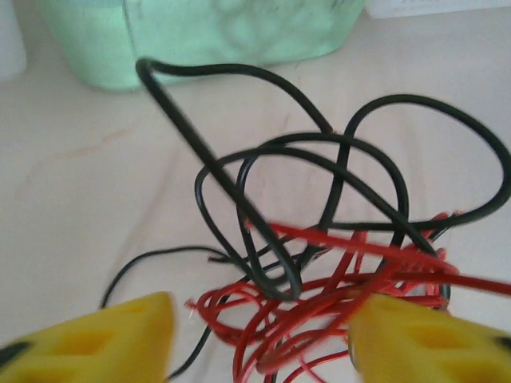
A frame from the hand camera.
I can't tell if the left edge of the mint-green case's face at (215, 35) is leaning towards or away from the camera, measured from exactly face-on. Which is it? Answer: towards the camera
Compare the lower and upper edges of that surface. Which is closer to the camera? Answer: the upper edge
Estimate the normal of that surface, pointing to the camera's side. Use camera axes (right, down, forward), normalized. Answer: x=0.35, y=0.90, z=-0.27
